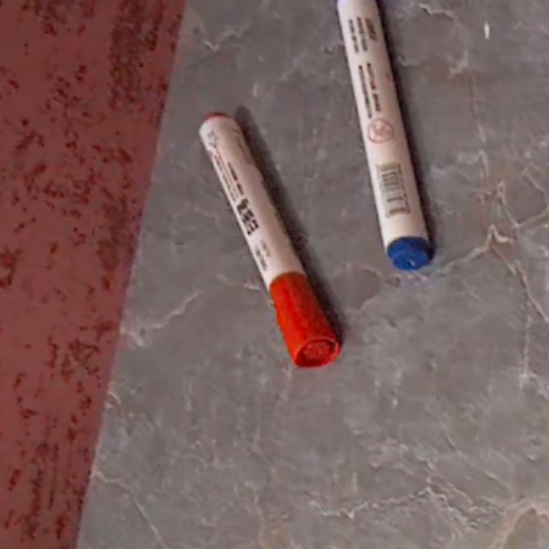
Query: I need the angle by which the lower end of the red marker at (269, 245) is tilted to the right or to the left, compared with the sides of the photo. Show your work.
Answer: Ends: lower (322, 365); upper (211, 114)
Result: 24 degrees right
